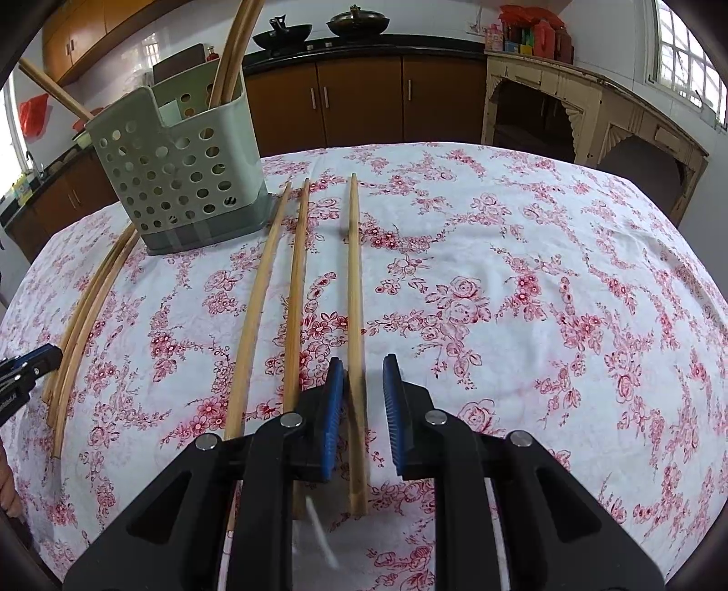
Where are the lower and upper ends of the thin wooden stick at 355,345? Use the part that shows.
359,515 and 353,173
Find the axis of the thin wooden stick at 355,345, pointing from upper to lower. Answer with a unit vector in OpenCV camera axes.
x=0.03, y=0.76, z=-0.65
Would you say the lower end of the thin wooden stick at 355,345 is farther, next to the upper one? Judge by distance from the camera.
No
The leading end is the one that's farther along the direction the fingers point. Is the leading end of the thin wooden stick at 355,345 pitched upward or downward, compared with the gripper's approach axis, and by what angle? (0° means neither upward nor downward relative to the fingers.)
Up by 35°
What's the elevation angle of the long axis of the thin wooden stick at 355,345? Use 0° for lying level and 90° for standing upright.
0°
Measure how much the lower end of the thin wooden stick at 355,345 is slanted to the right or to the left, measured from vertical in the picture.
Right by 1°
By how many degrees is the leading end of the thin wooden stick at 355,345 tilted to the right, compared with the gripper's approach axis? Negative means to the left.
-2
